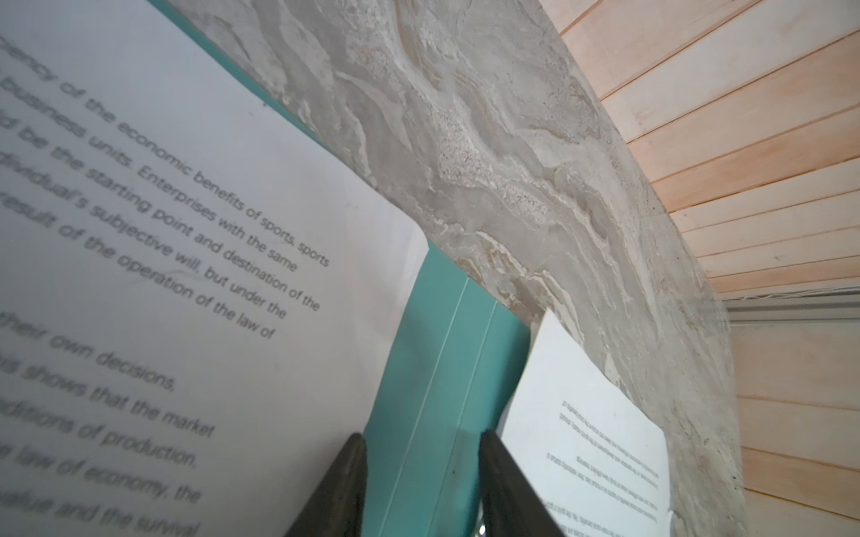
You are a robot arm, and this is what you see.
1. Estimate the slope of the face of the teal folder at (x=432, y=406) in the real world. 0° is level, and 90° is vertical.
2°.
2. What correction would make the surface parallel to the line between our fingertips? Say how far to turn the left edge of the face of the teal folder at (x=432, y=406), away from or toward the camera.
Turn it 35° away from the camera.
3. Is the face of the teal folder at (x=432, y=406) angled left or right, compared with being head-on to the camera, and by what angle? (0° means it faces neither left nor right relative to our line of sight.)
38° right.
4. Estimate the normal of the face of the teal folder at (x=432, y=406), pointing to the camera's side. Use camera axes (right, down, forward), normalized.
x=0.61, y=-0.18, z=-0.78
